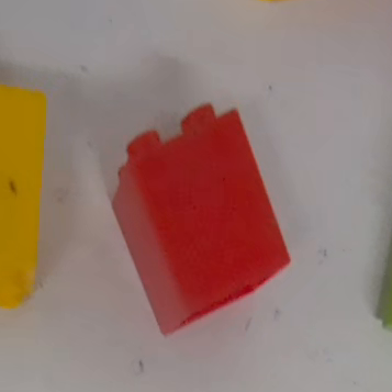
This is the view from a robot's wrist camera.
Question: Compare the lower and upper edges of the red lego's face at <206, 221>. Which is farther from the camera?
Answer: The upper edge.

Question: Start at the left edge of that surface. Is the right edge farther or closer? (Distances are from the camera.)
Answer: Farther.

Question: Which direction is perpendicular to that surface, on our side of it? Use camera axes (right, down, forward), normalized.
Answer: (0.20, -0.33, -0.92)

